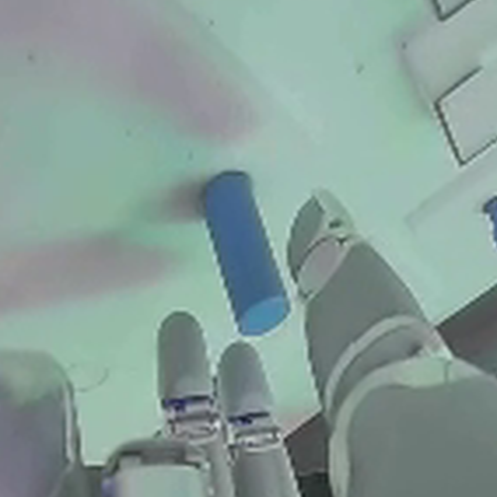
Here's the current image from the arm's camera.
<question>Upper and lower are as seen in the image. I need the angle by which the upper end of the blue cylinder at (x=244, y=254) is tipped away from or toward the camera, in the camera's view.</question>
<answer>away by 33°</answer>
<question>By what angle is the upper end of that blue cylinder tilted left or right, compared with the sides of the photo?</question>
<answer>left by 18°</answer>
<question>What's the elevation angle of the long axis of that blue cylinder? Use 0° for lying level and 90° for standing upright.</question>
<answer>89°</answer>
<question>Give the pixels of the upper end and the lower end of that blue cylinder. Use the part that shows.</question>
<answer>(x=219, y=176) and (x=270, y=331)</answer>
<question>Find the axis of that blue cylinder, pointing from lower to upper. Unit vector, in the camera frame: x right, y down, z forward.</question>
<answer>[-0.32, -0.77, 0.55]</answer>
